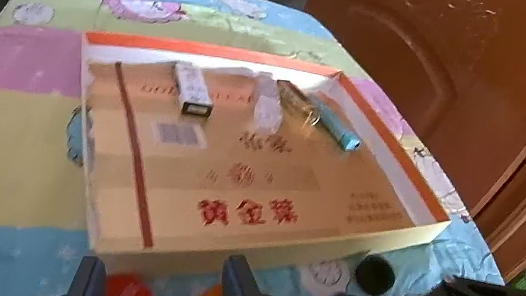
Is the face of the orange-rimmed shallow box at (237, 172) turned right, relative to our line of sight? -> Yes.
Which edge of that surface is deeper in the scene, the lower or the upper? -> The upper edge.
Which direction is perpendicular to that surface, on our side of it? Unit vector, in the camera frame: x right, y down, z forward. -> x=0.41, y=-0.69, z=-0.59
